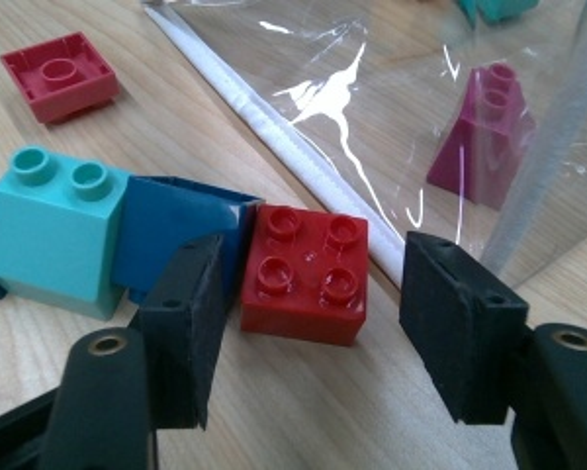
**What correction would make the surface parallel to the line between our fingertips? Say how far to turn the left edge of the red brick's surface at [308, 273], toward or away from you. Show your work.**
Normal (right, down, forward): (0.10, -0.50, -0.86)
Line between the fingertips: (1.00, 0.01, 0.04)
Result: Turn it 4° away from me

